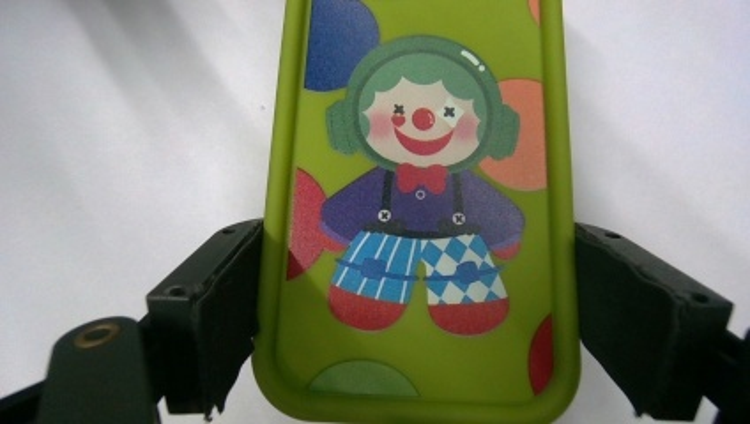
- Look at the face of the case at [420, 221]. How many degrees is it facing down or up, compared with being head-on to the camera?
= 10° up
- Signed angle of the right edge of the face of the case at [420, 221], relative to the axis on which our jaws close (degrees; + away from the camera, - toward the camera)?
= -2
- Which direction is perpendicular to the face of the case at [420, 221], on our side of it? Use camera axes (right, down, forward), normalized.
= x=-0.03, y=-0.19, z=-0.98
